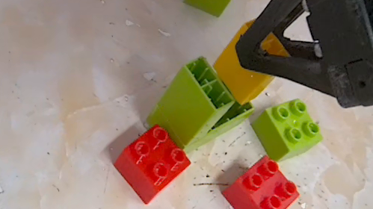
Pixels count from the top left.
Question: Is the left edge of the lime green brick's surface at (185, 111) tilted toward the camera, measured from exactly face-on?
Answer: no

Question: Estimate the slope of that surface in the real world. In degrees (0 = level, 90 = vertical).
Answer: 81 degrees

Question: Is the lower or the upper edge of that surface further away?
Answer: lower

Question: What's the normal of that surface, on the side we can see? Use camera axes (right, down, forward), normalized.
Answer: [-0.58, 0.28, -0.76]

